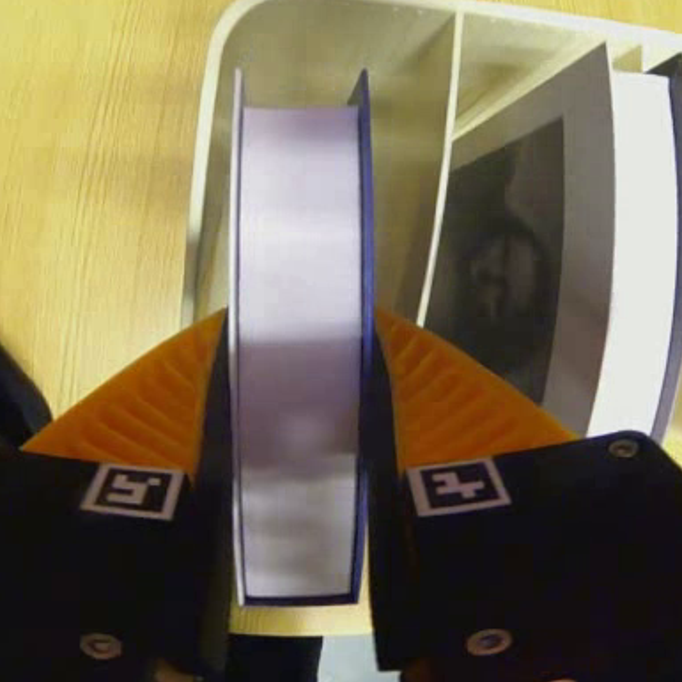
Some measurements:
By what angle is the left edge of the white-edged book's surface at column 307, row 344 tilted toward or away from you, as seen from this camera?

Toward by 5 deg

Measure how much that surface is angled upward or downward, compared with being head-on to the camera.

Down by 4 deg

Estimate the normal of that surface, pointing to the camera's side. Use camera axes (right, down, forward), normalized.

x=0.14, y=0.06, z=-0.99

